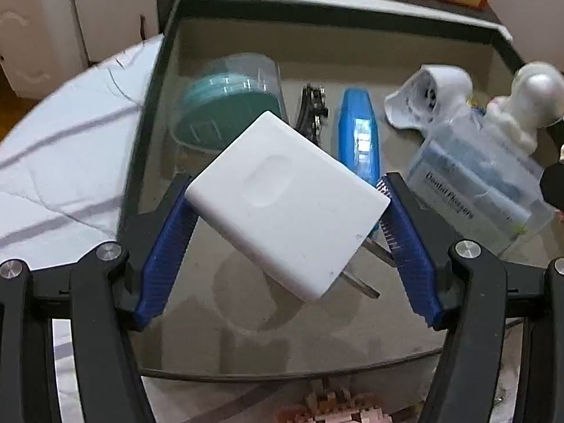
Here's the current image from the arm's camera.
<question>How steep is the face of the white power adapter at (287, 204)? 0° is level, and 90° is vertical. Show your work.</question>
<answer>Normal (right, down, forward): x=0.01, y=-0.33, z=-0.94
Up: x=0.13, y=-0.44, z=-0.89
Result: 9 degrees</answer>
